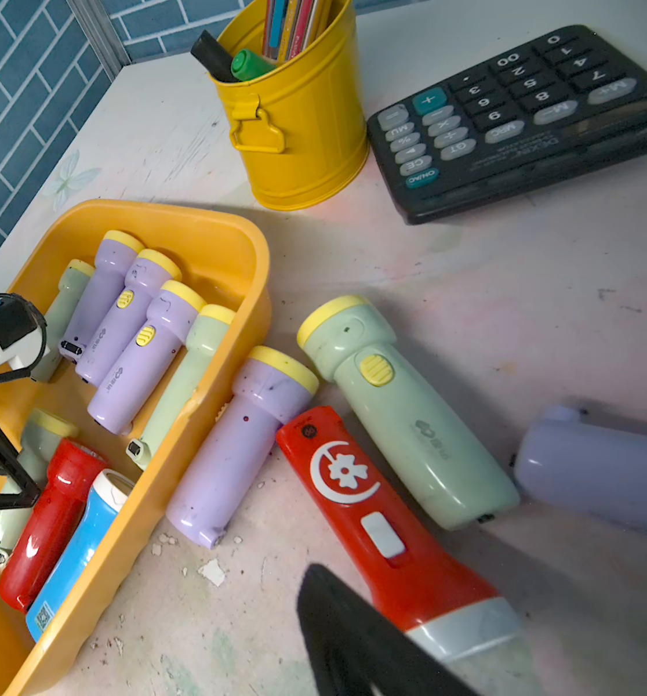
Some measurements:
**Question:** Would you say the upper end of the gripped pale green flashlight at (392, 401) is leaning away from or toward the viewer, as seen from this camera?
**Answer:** Away from the viewer.

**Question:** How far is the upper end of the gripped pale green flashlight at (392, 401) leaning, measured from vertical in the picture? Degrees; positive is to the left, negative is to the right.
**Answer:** 37

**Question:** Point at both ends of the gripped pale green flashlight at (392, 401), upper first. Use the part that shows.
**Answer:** (320, 306) and (482, 519)

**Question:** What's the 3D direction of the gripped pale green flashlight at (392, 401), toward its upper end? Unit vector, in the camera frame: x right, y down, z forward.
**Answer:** (-0.51, -0.77, 0.39)

